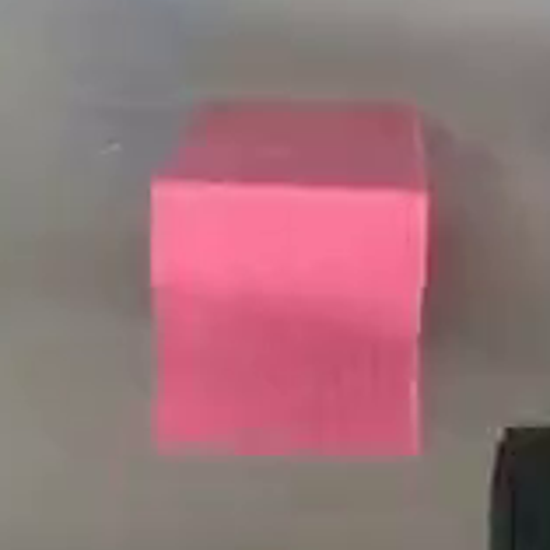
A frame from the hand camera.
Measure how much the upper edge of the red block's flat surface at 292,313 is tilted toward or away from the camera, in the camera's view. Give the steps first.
Normal (right, down, forward): (-0.09, 0.28, -0.96)
Result: Toward by 18 degrees
